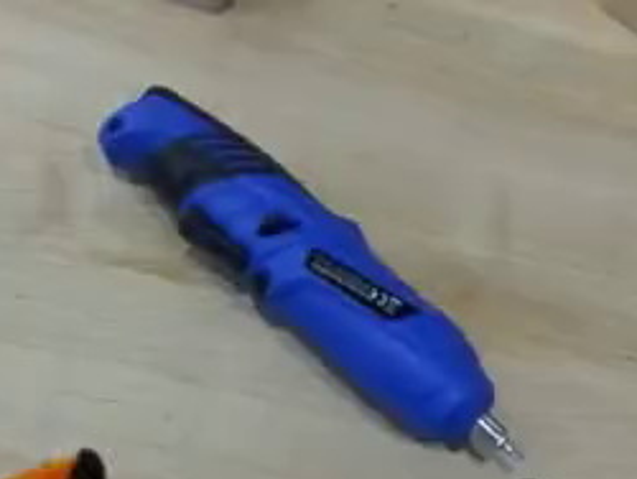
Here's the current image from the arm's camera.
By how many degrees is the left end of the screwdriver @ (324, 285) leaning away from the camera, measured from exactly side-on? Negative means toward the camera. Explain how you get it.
Ends: left (128, 93); right (511, 466)
Axis, right to left (right, down, forward): [-0.70, -0.66, 0.27]
Result: 15
